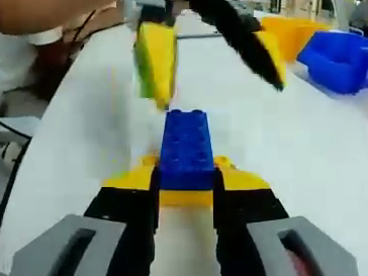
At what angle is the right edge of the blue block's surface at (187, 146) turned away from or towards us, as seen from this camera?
0°.
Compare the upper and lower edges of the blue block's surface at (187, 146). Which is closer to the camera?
Lower.
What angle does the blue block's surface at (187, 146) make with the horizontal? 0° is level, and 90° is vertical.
2°.
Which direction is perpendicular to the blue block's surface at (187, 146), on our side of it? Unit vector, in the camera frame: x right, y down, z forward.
x=-0.01, y=-0.77, z=-0.64
